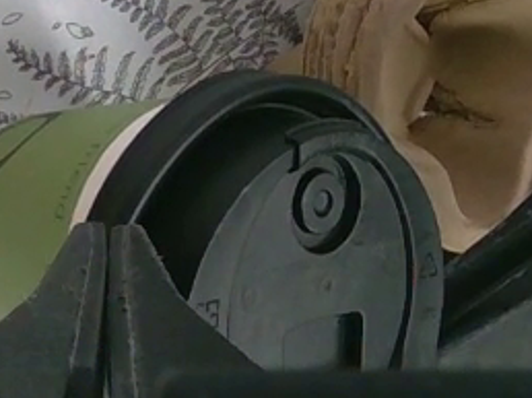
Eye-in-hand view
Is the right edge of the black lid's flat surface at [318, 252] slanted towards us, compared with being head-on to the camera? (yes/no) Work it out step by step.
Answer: Normal (right, down, forward): (0.70, 0.17, -0.70)
Result: no
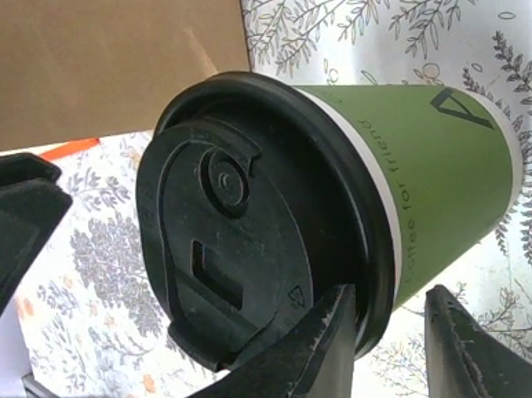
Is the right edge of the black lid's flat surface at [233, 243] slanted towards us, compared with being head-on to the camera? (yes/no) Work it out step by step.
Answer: Normal (right, down, forward): (-0.71, 0.28, -0.64)
Result: yes
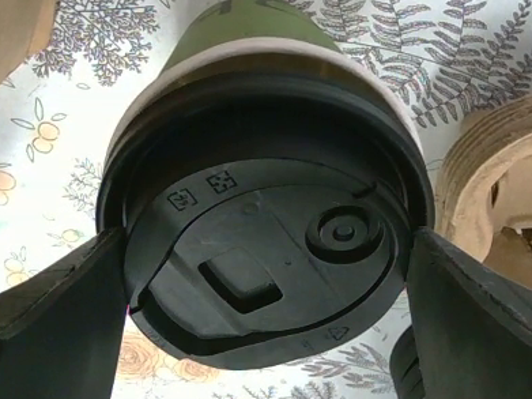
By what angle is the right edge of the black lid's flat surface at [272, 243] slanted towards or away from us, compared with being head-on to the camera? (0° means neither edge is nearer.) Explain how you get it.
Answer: Normal (right, down, forward): (0.05, 0.62, -0.78)
Result: away by 4°
